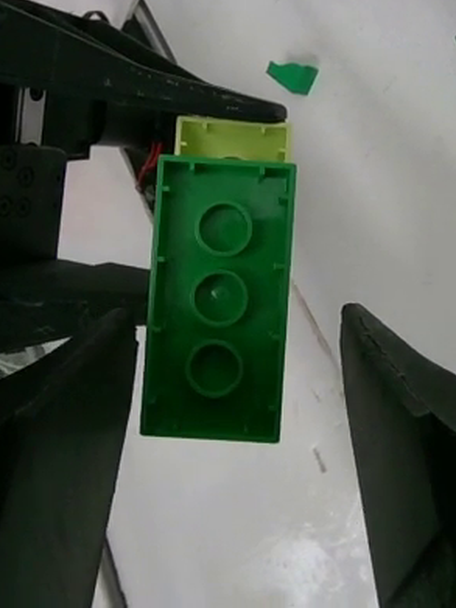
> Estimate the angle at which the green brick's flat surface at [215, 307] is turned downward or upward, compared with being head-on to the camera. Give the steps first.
Normal (right, down, forward): (-0.10, 0.08, -0.99)
Result: 5° down
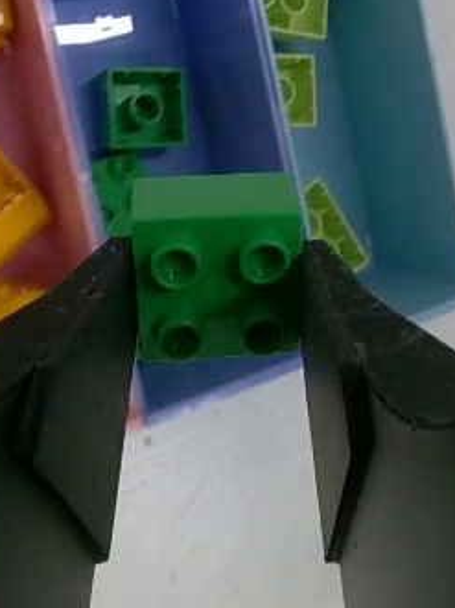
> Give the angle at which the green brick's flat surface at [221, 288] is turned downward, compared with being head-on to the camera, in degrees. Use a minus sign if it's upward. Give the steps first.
Normal (right, down, forward): (0.03, 0.49, -0.87)
Result: 28
